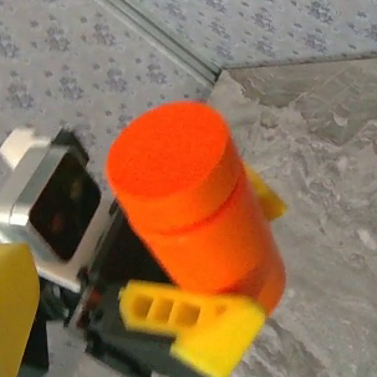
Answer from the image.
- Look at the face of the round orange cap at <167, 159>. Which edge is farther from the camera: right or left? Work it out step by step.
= Normal (right, down, forward): (-0.33, -0.55, -0.77)
Result: the left edge
